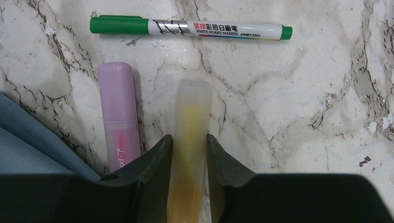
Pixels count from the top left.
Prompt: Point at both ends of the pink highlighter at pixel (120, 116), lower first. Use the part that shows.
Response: (126, 169) and (114, 62)

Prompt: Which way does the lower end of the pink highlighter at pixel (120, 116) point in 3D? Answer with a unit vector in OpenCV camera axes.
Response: (0.07, 0.99, 0.09)

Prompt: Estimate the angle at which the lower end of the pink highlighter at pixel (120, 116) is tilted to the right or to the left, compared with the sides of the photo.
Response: To the right by 6°

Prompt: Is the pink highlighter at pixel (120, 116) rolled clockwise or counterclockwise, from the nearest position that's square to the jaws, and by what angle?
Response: Counterclockwise by 5°

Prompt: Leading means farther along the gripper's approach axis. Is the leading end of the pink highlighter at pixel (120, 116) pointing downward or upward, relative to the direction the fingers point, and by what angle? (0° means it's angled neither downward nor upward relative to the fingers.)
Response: Upward by 46°

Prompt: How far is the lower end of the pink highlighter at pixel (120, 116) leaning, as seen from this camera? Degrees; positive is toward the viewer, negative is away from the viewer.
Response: -5

